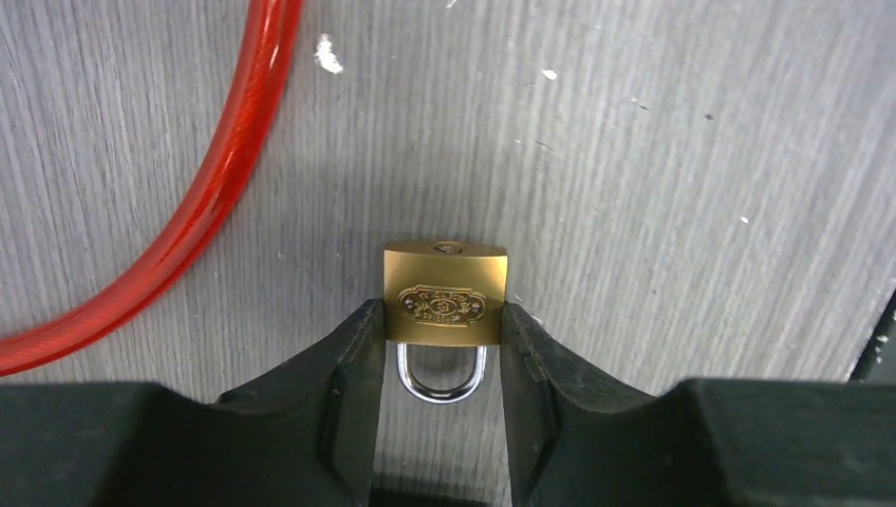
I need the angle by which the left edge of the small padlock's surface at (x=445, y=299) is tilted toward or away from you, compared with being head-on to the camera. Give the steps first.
Normal (right, down, forward): (-0.01, 0.32, -0.95)
Result: Away by 1°.
